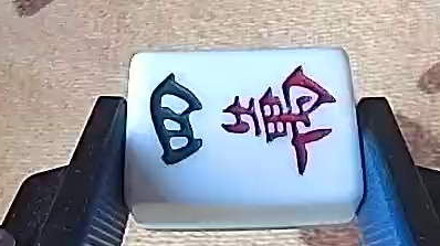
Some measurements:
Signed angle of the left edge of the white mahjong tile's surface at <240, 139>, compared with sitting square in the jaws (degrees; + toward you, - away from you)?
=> 0
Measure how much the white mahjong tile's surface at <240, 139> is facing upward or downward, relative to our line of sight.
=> 19 degrees up
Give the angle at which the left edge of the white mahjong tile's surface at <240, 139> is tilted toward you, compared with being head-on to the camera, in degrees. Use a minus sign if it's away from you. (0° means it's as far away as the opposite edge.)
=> -1
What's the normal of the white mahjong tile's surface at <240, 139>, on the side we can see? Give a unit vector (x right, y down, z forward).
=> x=-0.04, y=-0.35, z=-0.93
